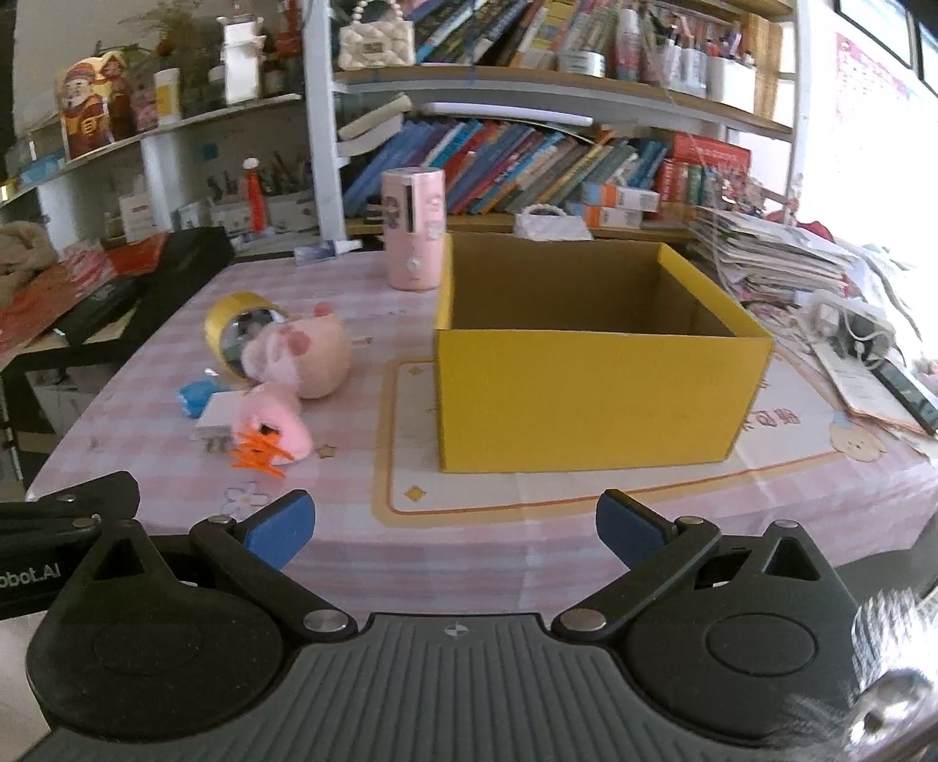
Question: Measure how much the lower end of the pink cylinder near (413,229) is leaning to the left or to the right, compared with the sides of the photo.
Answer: 2 degrees left

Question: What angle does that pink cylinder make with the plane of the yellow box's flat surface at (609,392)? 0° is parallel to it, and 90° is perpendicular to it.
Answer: 1 degree

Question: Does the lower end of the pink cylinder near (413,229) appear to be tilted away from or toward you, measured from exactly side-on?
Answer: Away

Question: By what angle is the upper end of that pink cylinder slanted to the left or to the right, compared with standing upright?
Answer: 4 degrees right

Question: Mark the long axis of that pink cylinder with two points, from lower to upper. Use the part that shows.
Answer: (411,290) and (415,167)

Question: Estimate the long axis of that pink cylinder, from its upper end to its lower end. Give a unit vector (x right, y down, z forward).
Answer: x=-0.08, y=0.83, z=0.55

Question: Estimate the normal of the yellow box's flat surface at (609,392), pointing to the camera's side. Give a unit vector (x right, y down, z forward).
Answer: x=0.03, y=0.57, z=-0.82

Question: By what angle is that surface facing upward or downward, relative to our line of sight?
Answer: 38 degrees down

